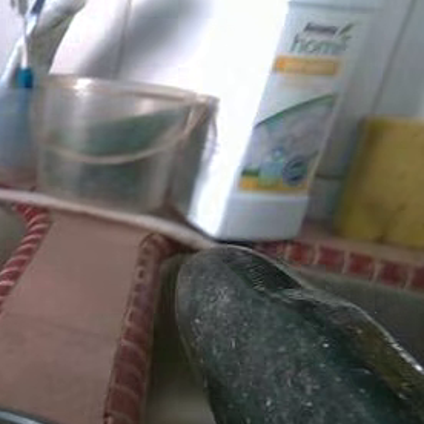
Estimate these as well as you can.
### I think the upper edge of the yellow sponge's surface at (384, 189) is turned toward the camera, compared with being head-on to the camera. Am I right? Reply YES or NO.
YES

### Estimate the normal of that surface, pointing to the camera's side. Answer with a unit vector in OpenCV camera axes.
[0.05, 0.25, -0.97]

